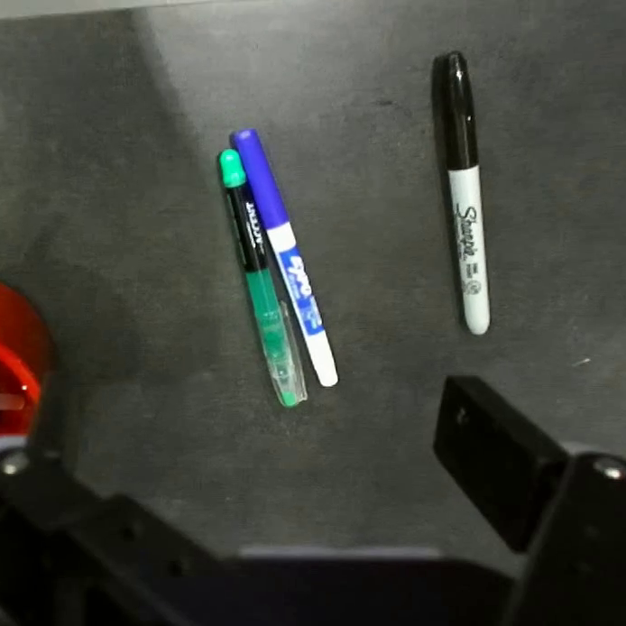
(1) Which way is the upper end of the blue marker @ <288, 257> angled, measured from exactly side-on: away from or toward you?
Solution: toward
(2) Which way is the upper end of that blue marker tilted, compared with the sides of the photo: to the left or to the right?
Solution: left
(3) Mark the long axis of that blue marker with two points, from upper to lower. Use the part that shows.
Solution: <245, 128> and <332, 385>
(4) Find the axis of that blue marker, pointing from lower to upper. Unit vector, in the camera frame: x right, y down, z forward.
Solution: (-0.28, -0.85, -0.44)
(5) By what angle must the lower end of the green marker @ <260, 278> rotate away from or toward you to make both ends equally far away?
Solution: turn it 20 degrees toward me
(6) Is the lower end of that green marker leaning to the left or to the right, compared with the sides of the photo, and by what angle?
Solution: 15 degrees right
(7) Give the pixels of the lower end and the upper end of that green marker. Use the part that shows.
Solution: <294, 406> and <226, 149>
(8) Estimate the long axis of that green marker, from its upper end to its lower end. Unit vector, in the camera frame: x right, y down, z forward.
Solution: (0.21, 0.90, 0.39)
